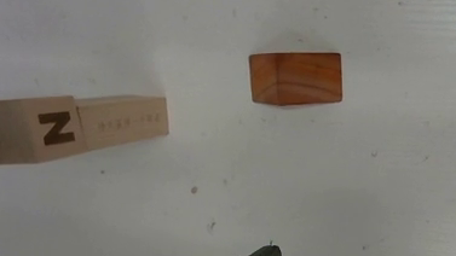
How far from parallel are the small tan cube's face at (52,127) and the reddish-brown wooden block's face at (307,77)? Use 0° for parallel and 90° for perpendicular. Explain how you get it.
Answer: Normal (right, down, forward): x=0.88, y=-0.03, z=-0.47
Other normal: x=0.30, y=0.08, z=-0.95
Result: 45°
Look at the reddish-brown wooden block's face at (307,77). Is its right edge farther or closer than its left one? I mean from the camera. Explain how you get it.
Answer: Normal (right, down, forward): x=0.30, y=0.08, z=-0.95
Result: farther
